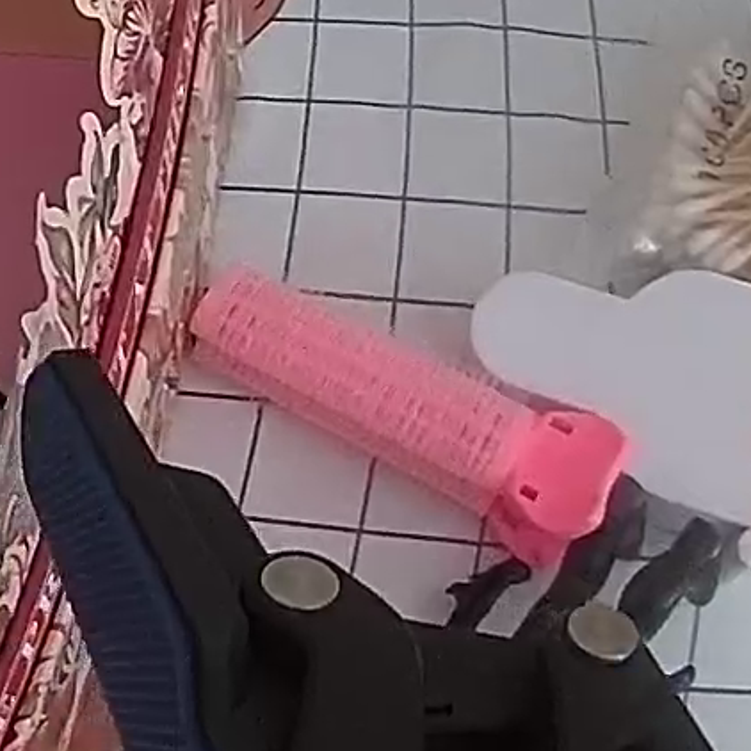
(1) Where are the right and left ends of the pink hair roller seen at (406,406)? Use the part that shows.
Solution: (607,511) and (200,299)
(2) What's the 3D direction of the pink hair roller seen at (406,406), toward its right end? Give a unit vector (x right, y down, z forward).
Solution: [0.88, 0.45, -0.14]
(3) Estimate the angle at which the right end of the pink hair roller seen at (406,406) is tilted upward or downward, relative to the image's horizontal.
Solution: downward by 28°
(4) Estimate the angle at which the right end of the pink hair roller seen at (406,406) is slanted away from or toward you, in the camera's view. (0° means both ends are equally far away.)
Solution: toward me by 6°
